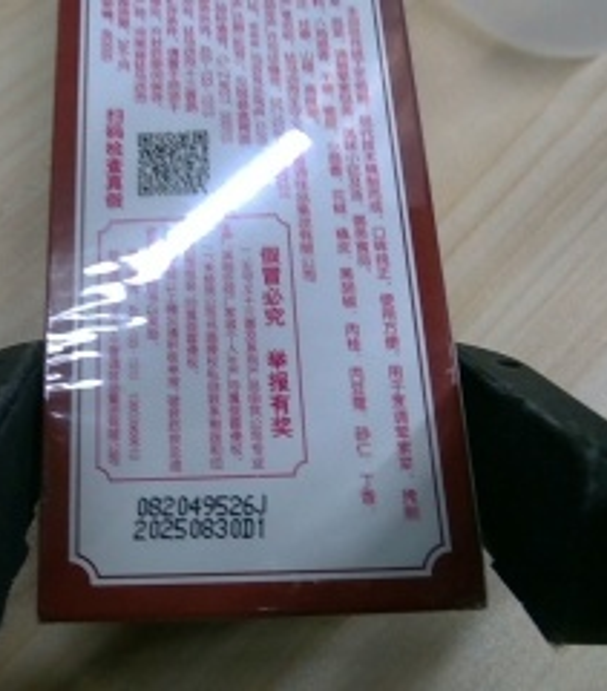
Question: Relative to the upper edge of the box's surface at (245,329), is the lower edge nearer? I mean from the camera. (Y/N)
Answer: Y

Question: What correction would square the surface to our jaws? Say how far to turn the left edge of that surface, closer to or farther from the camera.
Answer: turn it closer to the camera by 1°

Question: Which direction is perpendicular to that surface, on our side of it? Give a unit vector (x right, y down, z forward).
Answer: (0.16, -0.23, -0.96)

